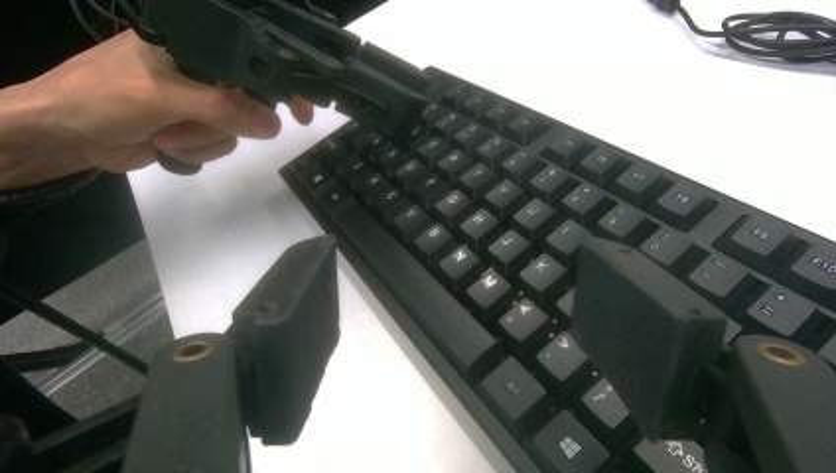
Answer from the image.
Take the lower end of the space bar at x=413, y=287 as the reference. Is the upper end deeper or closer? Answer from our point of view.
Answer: deeper
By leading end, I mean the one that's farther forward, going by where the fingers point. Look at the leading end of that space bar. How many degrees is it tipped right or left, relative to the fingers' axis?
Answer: 34° left
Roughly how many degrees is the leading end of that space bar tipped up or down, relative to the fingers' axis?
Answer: 19° up
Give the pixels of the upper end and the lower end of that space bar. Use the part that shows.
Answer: x=340, y=207 and x=488, y=370
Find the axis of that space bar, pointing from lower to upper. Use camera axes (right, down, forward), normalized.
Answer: [-0.54, -0.51, 0.67]
